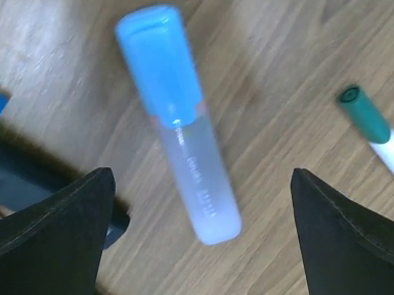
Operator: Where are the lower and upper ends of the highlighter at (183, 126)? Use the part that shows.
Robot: (224, 241) and (141, 9)
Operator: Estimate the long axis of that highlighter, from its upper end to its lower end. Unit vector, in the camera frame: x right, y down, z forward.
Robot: [0.27, 0.77, 0.58]
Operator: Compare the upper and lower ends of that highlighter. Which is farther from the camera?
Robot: Lower.
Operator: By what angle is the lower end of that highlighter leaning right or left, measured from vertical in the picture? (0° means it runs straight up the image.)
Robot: Right by 20 degrees.
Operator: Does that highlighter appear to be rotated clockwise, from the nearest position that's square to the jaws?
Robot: No.
